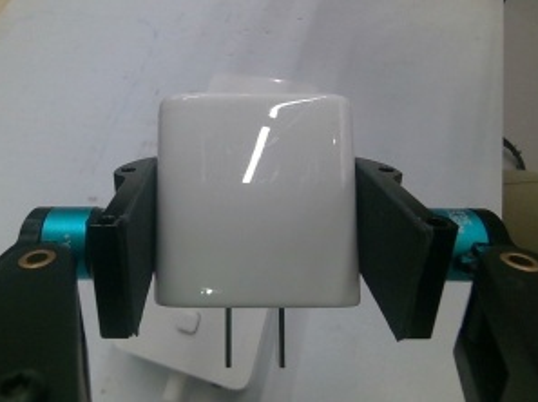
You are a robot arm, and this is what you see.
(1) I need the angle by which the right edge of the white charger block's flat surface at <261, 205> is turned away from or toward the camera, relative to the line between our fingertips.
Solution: toward by 2 degrees
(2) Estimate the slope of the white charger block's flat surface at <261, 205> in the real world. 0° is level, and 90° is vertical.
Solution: 21 degrees
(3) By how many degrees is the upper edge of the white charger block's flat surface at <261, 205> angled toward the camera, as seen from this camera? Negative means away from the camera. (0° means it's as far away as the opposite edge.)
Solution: -7
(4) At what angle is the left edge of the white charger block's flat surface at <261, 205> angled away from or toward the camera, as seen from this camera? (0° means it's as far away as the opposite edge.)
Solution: toward by 4 degrees
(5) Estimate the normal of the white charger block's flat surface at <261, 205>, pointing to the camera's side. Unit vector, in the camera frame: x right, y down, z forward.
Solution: [0.09, -0.13, -0.99]
